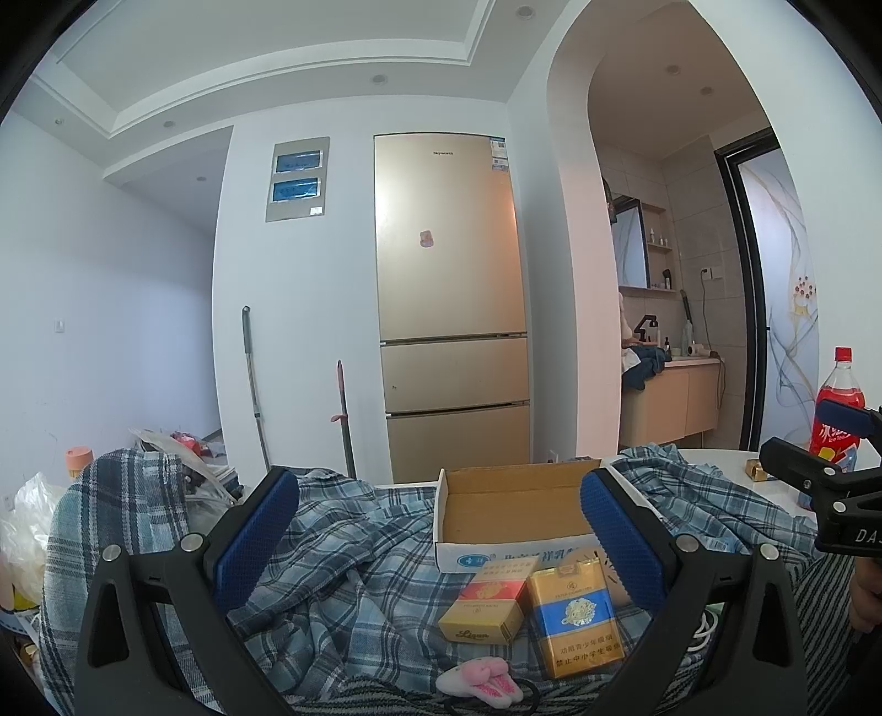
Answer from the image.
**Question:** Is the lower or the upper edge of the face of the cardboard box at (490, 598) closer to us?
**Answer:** the lower edge

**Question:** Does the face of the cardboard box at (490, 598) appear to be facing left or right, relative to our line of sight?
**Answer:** left

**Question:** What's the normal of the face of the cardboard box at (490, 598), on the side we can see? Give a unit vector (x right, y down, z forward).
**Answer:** x=-0.36, y=-0.93, z=0.08

